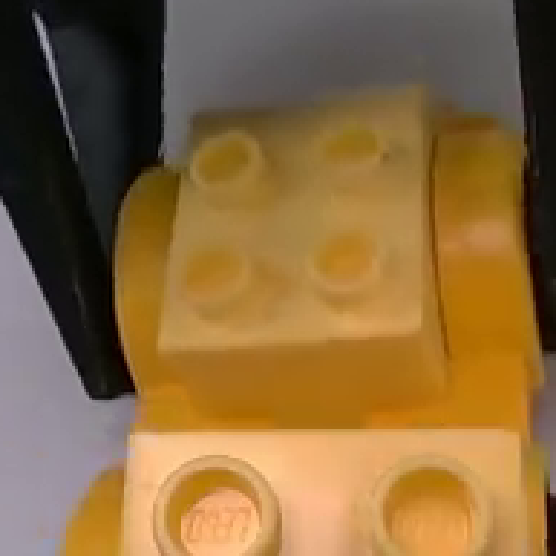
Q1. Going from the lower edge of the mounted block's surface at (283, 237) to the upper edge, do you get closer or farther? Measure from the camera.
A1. farther

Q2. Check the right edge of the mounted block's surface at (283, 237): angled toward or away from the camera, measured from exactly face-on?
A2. toward

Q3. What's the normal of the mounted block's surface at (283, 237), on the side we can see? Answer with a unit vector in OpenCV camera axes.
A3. (-0.22, -0.53, -0.82)

